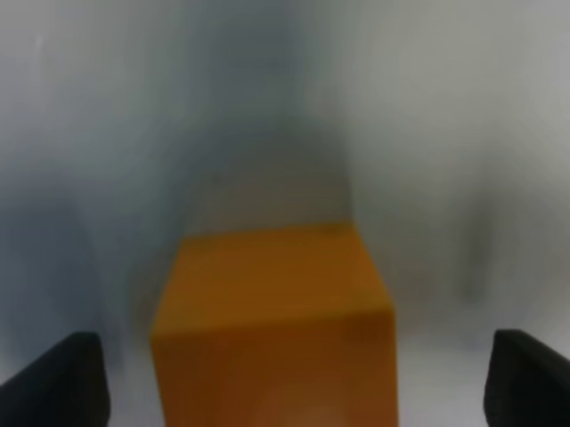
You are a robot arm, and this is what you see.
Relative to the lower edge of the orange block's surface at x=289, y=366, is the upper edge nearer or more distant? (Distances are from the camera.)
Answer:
nearer
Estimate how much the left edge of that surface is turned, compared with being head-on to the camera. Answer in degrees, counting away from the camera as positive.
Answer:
-4
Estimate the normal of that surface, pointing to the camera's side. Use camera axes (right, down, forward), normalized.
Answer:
(0.05, 0.27, -0.96)
